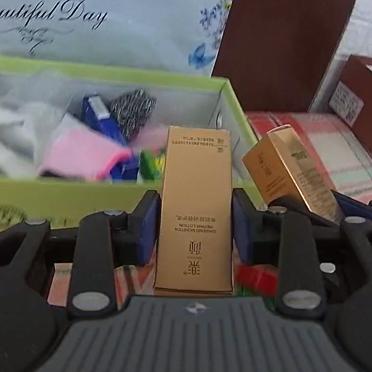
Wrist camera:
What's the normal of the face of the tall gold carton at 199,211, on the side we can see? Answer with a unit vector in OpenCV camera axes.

[0.02, -0.47, -0.88]

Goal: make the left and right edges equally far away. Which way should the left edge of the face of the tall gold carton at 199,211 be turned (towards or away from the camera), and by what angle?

Turn it 3 degrees away from the camera.

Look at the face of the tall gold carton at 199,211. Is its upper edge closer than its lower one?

Nope.

